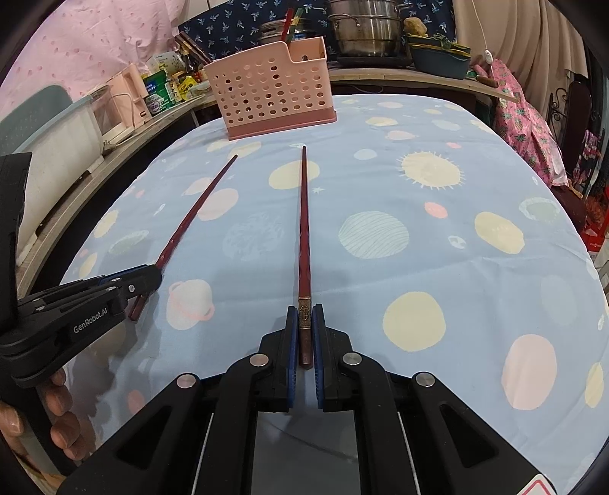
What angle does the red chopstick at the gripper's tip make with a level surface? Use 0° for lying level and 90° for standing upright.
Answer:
2°
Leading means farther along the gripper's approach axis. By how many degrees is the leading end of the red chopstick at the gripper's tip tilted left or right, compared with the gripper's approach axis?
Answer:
left by 1°
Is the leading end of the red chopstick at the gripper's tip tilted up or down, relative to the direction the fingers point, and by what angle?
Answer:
up by 34°
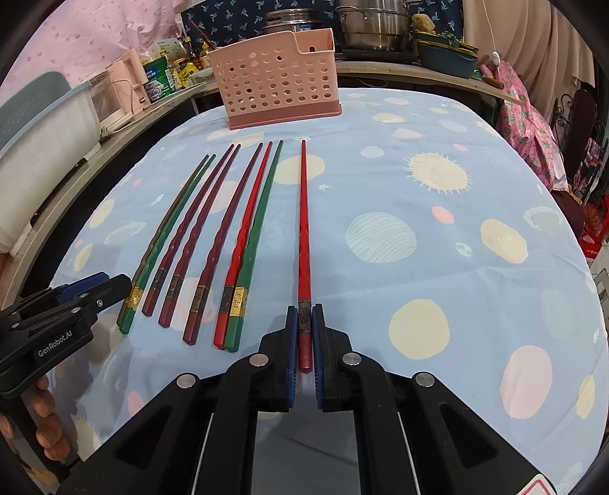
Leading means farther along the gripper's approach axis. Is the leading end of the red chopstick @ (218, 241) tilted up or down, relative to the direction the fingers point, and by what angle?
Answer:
up by 39°
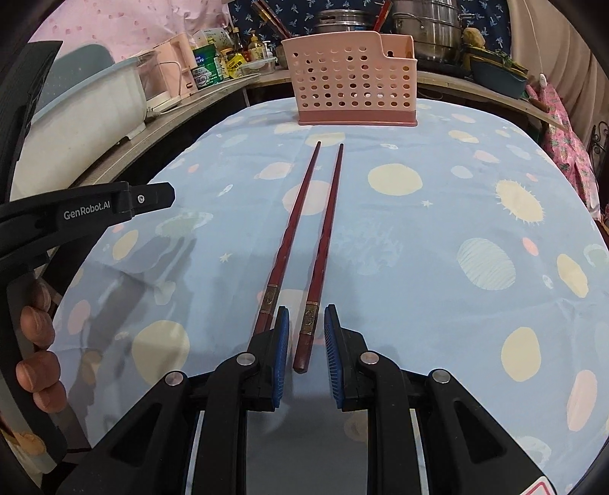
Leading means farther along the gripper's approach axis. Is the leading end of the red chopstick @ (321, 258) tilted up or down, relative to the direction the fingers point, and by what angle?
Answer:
up by 38°
